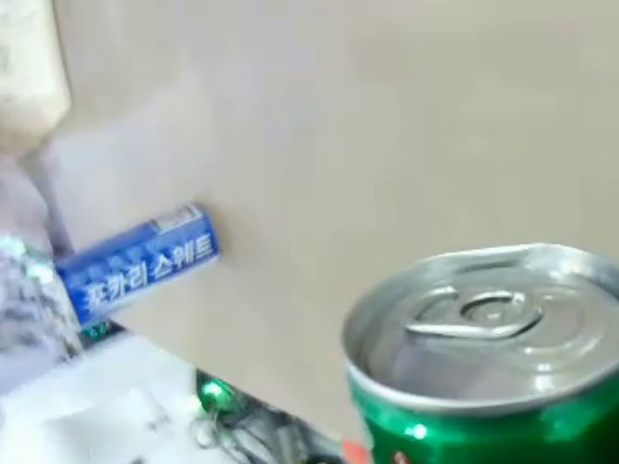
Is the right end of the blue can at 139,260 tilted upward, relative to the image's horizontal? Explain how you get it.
Ends: right 211,223; left 68,299
Result: Yes

